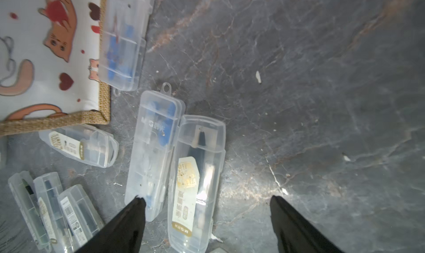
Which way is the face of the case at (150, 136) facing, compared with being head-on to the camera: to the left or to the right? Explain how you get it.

Normal (right, down, forward): [-0.29, 0.21, -0.93]
Result: left

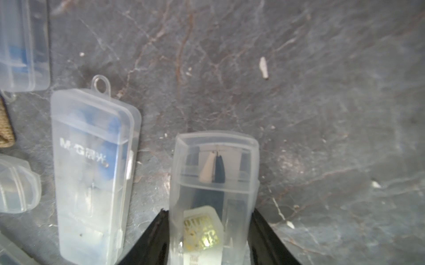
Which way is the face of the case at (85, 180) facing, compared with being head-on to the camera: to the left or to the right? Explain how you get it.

Normal (right, down, forward): [-0.12, 0.31, -0.94]
Result: left

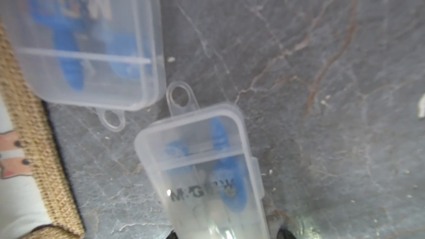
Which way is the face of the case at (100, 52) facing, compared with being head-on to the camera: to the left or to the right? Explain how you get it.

Normal (right, down, forward): [-0.18, 0.27, -0.95]
Result: left

